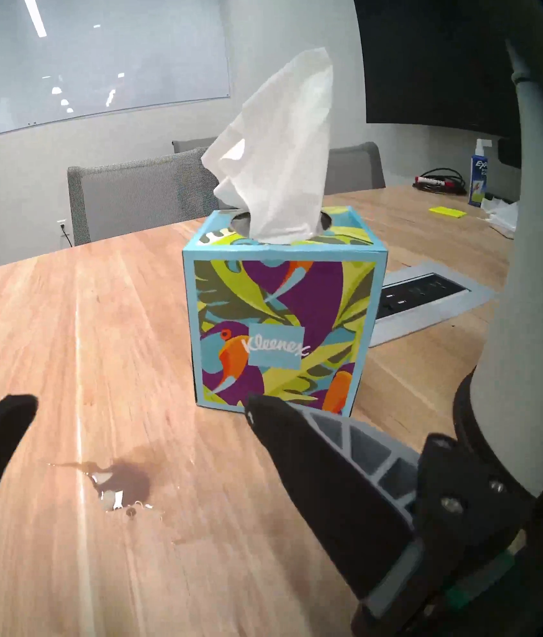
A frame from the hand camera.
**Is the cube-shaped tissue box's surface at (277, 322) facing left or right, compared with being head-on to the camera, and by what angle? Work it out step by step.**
Normal (right, down, forward): [-0.03, 0.48, -0.88]
Result: left by 1°

